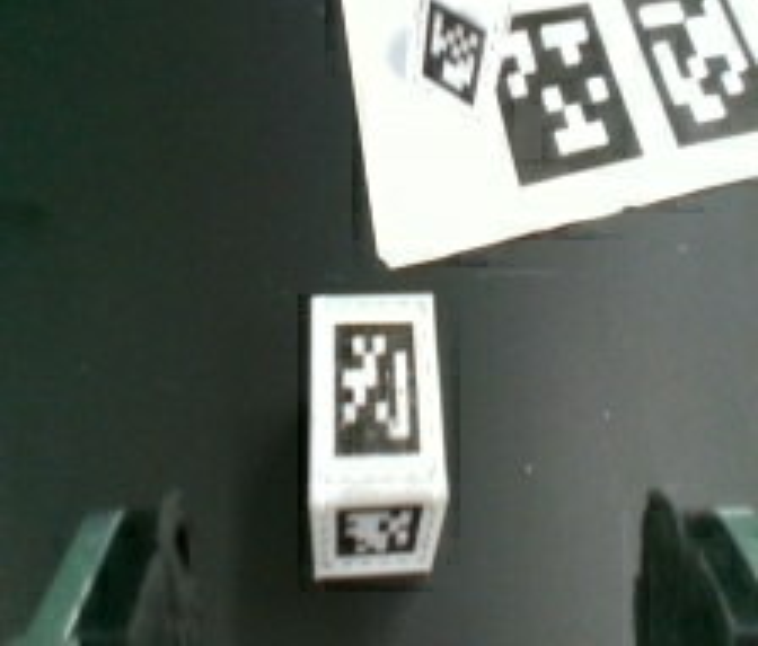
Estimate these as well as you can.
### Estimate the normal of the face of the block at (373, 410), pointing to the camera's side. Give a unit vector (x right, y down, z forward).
(0.08, -0.49, -0.87)

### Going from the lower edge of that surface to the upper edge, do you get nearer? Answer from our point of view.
no

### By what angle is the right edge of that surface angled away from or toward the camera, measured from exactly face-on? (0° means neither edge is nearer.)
away from the camera by 4 deg

